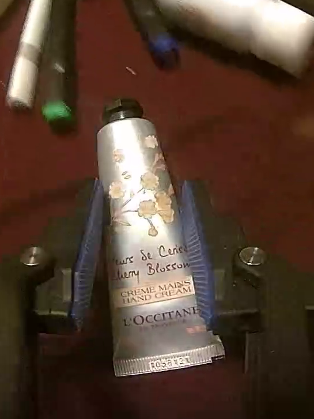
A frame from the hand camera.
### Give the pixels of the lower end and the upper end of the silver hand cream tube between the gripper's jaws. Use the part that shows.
[167, 372] and [121, 98]

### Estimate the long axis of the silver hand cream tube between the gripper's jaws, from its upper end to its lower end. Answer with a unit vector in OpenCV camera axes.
[0.17, 0.89, -0.42]

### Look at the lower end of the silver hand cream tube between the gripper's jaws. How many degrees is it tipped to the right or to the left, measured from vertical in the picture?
10° to the right

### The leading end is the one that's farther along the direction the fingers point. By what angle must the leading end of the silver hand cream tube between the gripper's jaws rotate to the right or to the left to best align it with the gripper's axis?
Turn it 10° to the right

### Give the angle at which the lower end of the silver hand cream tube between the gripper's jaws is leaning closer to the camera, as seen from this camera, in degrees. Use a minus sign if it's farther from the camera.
25

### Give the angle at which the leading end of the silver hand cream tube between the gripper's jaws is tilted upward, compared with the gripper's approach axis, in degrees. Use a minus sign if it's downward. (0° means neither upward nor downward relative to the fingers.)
31

